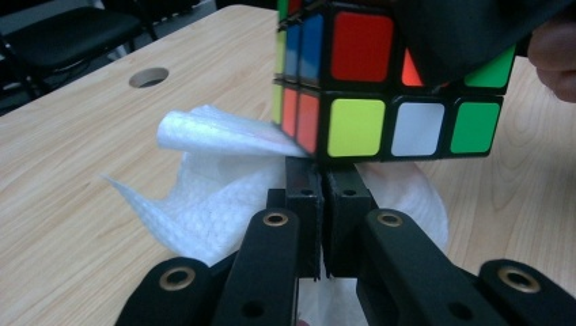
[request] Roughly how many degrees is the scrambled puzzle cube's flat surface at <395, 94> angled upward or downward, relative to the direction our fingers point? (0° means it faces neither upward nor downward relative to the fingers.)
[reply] 3° downward
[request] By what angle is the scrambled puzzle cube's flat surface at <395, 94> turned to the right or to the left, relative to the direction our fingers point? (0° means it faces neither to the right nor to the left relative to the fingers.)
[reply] 13° to the right
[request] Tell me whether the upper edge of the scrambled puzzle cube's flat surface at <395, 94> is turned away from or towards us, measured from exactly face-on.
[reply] towards us
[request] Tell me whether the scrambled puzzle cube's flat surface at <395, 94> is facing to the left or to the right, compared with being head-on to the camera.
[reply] to the right
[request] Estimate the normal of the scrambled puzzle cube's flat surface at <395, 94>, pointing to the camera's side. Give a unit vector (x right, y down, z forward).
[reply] x=0.22, y=0.36, z=-0.91
